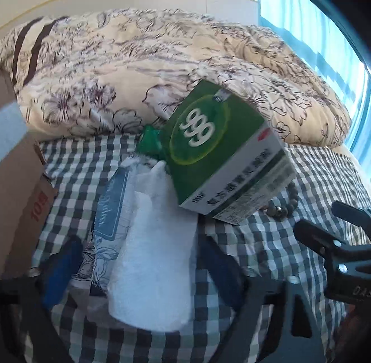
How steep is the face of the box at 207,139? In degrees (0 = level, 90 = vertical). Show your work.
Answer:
Normal (right, down, forward): x=-0.69, y=-0.32, z=-0.65
Up: x=0.13, y=-0.69, z=-0.71
Result: 53 deg
